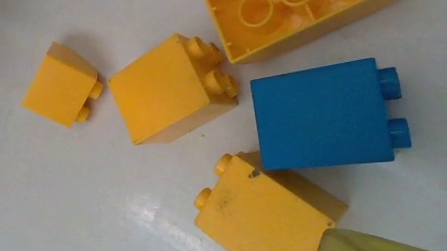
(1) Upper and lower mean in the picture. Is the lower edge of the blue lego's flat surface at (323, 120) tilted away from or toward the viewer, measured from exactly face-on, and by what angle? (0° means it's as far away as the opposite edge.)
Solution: 0°.
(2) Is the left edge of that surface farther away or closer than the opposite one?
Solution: Farther away.
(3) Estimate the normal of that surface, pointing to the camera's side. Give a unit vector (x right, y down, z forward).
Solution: [-0.34, 0.00, -0.94]
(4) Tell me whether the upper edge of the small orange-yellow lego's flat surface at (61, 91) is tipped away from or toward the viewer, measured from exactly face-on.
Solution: Toward the viewer.
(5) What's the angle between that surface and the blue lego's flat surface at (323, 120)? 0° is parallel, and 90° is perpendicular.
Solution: 42°.
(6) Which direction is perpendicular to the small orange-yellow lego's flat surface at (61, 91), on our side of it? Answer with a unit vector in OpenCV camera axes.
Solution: [0.24, 0.40, -0.88]
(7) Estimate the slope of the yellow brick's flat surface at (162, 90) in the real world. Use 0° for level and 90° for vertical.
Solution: 1°.
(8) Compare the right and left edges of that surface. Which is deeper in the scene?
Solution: The left edge.
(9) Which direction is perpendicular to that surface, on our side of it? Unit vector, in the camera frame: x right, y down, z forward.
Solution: [-0.34, 0.02, -0.94]
